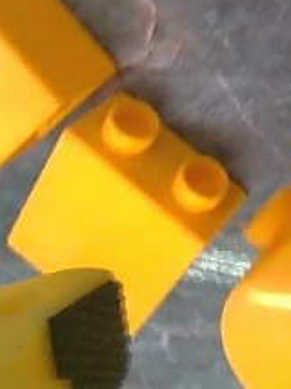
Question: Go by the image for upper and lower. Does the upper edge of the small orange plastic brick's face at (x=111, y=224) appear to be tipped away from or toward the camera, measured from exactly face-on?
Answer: toward

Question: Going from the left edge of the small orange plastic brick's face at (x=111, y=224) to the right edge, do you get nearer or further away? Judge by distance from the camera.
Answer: nearer

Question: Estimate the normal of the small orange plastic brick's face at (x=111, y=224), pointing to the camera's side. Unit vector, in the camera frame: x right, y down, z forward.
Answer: x=-0.57, y=0.56, z=-0.61

